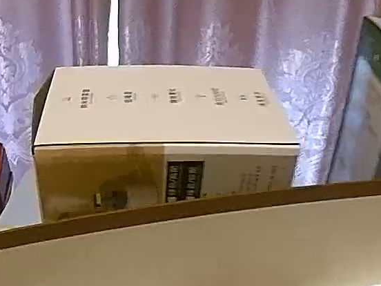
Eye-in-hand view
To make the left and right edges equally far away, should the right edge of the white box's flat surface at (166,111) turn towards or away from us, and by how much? Turn it towards us by 4°.
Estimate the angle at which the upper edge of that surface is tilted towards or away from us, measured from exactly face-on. Away from us by 60°.
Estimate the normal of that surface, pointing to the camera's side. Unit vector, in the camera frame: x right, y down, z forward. [0.07, -0.84, -0.54]
